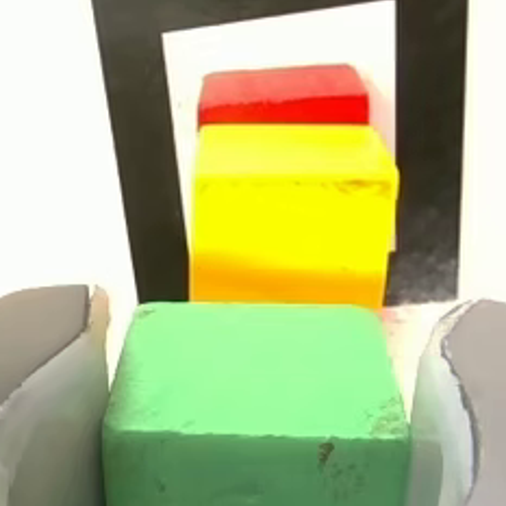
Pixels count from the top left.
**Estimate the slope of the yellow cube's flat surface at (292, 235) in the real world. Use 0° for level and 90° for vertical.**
2°

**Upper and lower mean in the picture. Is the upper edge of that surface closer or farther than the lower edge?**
closer

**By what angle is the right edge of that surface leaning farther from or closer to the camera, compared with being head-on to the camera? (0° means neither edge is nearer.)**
3° farther

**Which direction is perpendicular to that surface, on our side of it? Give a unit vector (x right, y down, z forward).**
[0.01, 0.34, -0.94]

